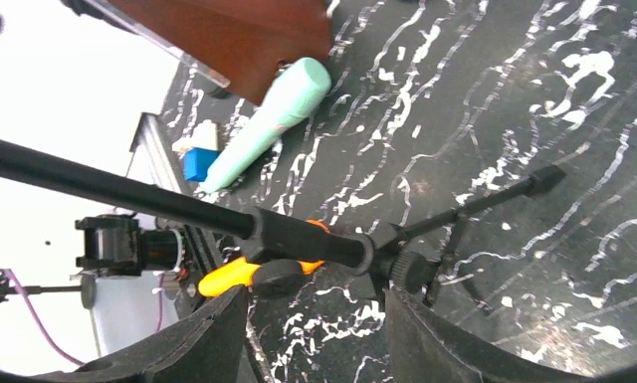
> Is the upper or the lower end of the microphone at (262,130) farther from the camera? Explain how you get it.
Ends: lower (203,191); upper (323,66)
Axis, upper to lower (right, down, forward): [-0.61, 0.42, 0.67]
Result: The lower end
